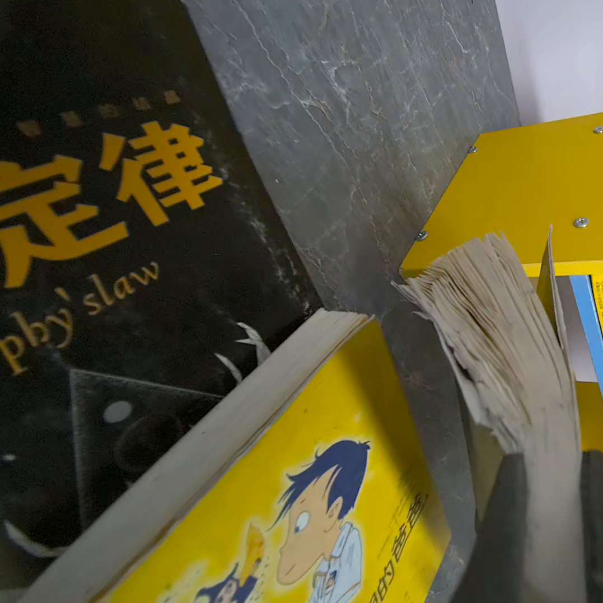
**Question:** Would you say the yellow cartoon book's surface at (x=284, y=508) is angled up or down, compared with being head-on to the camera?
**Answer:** Down

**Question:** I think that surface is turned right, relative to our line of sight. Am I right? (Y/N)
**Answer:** Y

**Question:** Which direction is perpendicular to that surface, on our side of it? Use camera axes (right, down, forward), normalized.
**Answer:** x=0.62, y=0.19, z=-0.76

